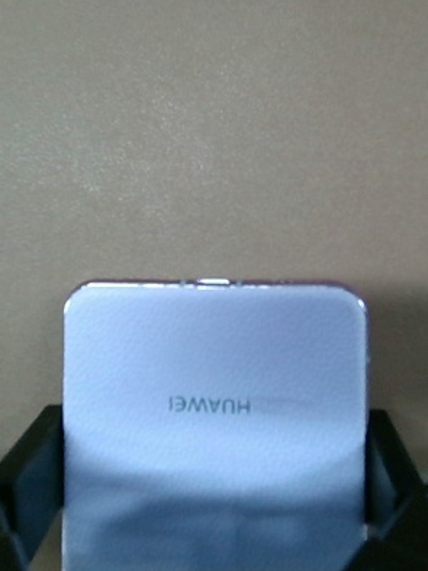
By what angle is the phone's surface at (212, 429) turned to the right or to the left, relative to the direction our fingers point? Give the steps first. Normal (right, down, forward): x=-0.13, y=0.05, z=-0.99
Fingers: x=0.07, y=-0.22, z=0.97
Result: 4° left.
